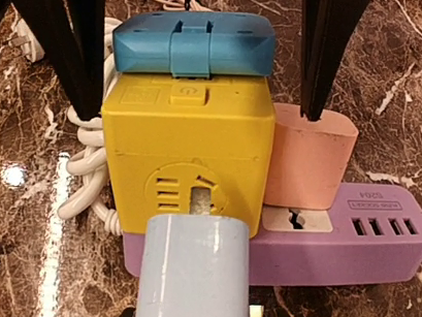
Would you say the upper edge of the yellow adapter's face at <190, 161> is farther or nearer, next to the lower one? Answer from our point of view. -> Nearer
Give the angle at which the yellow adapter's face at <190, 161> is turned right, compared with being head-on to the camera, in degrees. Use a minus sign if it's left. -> -4
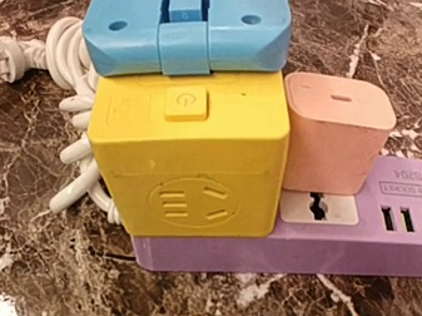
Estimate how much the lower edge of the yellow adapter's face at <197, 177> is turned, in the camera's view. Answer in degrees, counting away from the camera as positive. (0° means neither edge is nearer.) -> 53
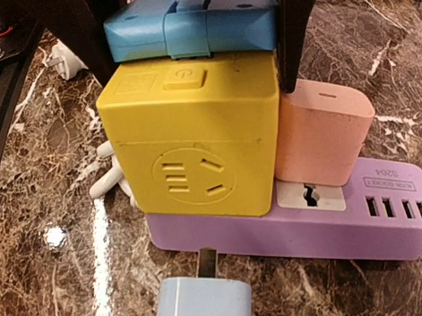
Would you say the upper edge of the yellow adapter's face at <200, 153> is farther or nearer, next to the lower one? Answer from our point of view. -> Nearer
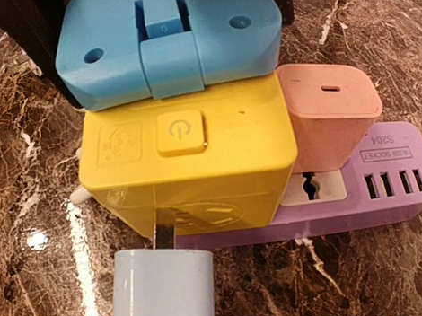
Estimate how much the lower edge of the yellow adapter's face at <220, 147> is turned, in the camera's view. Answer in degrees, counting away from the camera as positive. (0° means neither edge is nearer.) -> -24
